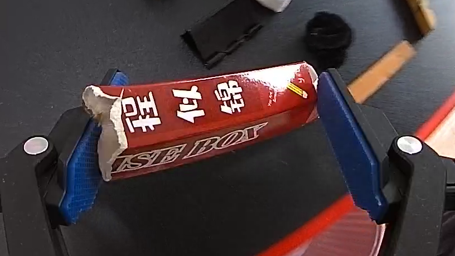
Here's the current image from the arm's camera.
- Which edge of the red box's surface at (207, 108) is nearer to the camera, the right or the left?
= left
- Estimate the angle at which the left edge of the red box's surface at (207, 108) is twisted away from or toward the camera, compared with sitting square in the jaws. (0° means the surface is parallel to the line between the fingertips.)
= 28° toward
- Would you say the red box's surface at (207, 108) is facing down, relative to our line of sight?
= no
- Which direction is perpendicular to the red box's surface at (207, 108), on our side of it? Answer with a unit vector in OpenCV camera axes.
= [0.49, -0.22, -0.84]
